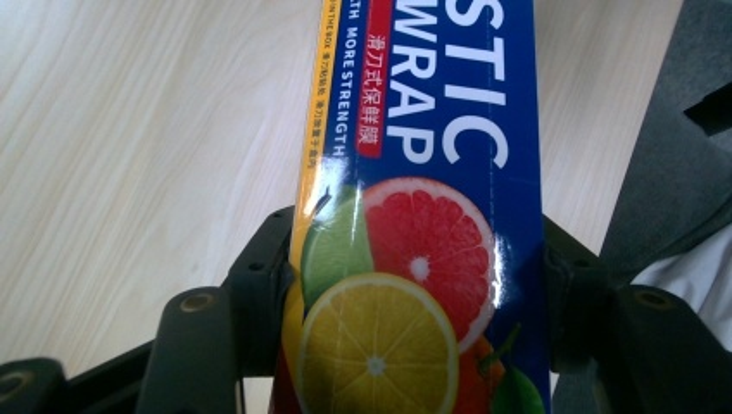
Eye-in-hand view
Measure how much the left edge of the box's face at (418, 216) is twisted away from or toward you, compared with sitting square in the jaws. toward me by 5 degrees
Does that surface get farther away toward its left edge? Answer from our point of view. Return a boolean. false
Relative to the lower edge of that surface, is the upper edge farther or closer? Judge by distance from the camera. farther
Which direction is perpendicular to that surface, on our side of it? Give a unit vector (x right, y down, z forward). x=0.09, y=-0.24, z=-0.97
